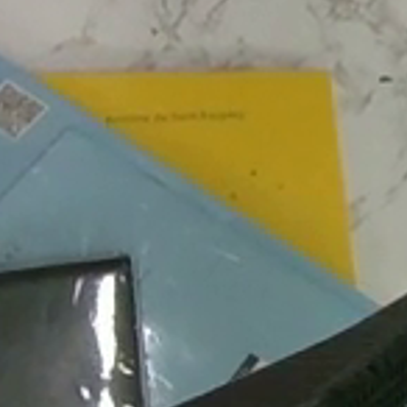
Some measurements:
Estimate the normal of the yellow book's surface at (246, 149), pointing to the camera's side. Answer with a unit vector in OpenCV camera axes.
x=0.16, y=-0.20, z=-0.97
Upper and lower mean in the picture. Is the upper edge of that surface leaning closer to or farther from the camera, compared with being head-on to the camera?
farther from the camera
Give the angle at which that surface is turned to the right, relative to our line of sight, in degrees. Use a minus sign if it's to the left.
11
